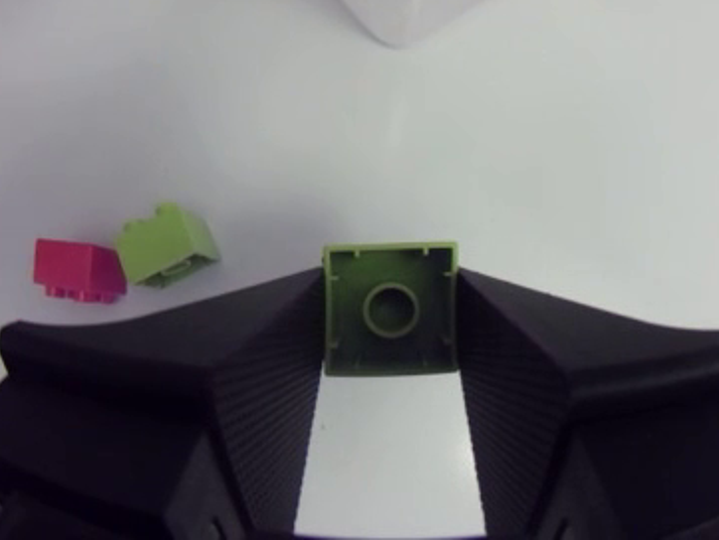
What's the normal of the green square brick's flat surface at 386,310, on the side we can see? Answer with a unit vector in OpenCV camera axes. (-0.07, 0.13, -0.99)
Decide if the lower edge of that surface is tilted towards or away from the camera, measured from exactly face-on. Away
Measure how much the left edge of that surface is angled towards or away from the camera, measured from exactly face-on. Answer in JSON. {"direction": "none", "degrees": 0}
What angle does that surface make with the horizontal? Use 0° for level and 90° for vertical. 12 degrees
